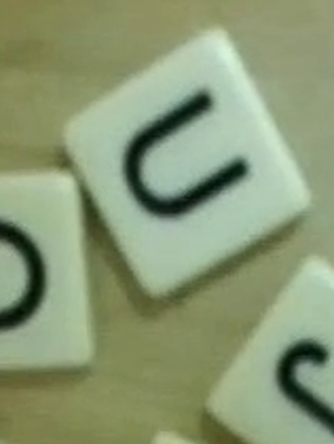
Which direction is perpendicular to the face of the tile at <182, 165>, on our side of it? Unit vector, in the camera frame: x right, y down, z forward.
(-0.18, -0.04, -0.98)
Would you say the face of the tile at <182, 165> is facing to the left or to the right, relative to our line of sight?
Left
